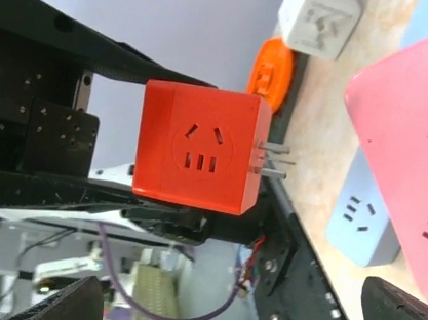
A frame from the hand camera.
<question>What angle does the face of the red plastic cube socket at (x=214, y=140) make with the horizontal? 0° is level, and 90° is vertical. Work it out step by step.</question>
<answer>Normal (right, down, forward): [-0.30, -0.02, -0.95]
Up: [-0.95, -0.23, -0.21]
Result: 61°.</answer>
